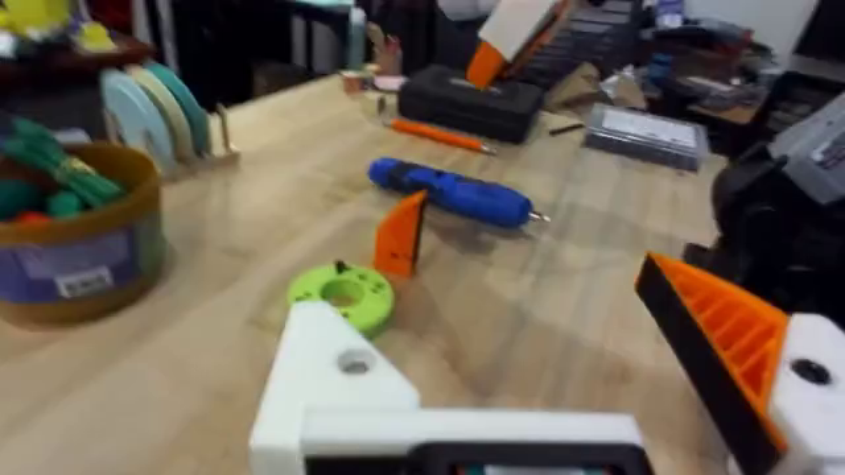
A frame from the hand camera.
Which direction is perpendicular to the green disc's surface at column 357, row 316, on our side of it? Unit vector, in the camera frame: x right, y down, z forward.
(0.12, -0.83, -0.54)

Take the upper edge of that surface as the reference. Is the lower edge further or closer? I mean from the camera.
closer

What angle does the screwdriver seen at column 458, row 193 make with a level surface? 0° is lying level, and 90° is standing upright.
0 degrees

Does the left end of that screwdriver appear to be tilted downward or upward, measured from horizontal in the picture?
up

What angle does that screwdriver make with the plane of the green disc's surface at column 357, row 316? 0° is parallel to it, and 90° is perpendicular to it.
0 degrees

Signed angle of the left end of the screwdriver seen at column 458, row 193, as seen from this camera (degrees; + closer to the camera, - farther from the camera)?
-17

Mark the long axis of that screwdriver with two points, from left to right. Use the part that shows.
column 371, row 164 and column 547, row 223

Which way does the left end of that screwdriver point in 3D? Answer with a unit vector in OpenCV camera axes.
(-0.89, -0.34, 0.32)

